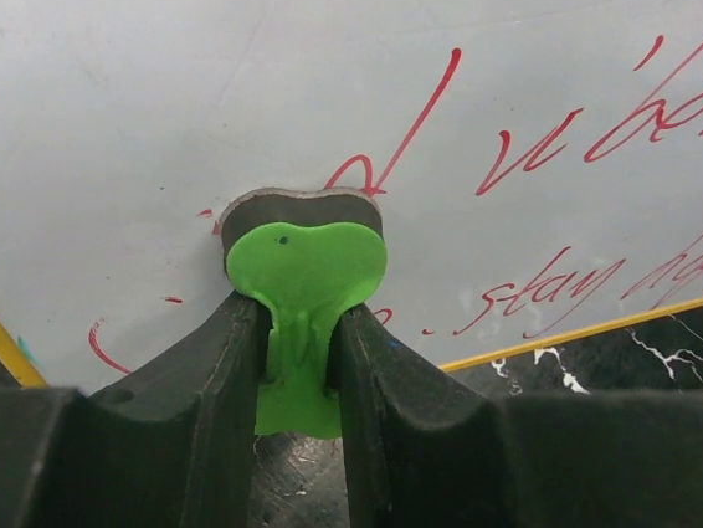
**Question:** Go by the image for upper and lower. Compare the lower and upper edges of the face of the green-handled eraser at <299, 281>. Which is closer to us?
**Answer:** the upper edge

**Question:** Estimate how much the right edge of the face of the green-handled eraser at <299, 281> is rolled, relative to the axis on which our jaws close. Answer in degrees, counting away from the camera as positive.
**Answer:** 1

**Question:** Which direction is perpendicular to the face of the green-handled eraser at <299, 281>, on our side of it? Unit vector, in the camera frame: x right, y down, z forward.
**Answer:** (0.09, 0.55, -0.83)

